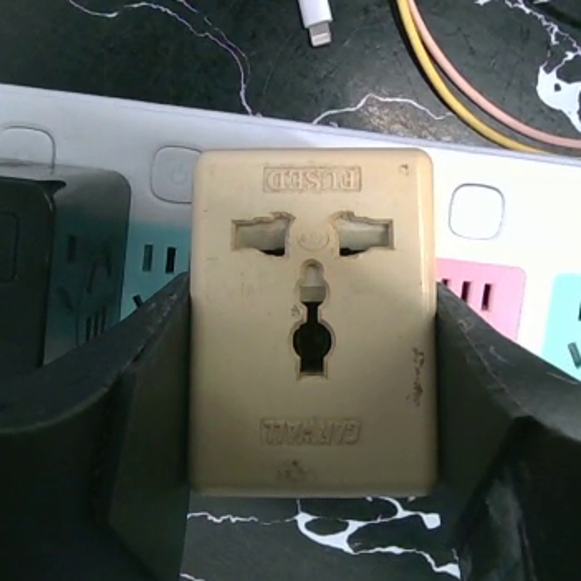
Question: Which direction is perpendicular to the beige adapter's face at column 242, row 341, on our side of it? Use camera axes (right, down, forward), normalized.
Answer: [-0.07, -0.02, -1.00]

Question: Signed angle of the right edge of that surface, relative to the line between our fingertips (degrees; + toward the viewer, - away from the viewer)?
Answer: 1

